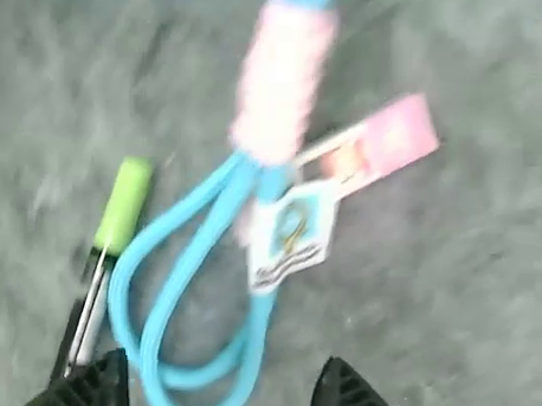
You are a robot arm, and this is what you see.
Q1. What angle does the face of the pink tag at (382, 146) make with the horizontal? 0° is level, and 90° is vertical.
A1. 1 deg

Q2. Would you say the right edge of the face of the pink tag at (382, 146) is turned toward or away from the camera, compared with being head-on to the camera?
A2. Away

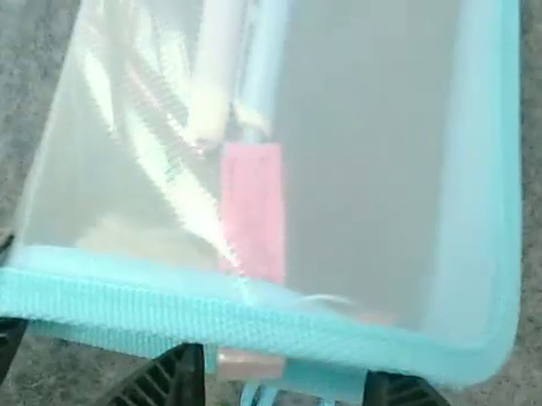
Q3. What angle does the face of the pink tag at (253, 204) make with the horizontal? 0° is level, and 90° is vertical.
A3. 30 deg

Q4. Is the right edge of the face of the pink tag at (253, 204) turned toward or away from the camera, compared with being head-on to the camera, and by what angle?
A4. Away by 5 deg

